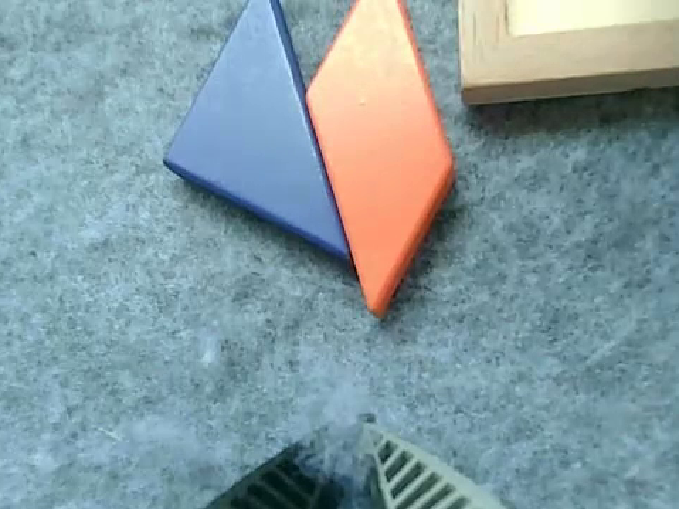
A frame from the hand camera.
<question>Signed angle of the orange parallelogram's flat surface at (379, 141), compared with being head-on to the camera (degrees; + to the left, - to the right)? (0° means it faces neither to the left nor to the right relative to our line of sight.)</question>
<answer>9</answer>
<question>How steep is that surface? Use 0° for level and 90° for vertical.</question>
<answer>1°</answer>
